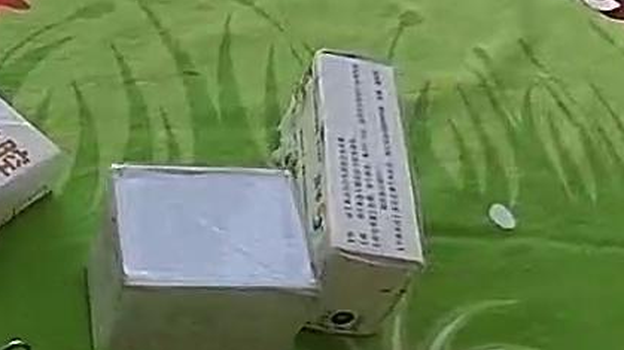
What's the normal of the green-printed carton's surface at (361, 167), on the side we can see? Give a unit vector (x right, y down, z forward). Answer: (0.28, -0.65, -0.71)
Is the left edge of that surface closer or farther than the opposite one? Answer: Closer.
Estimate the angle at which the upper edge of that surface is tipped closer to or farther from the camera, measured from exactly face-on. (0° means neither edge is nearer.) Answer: Farther from the camera by 43°.
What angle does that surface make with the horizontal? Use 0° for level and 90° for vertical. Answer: 3°.
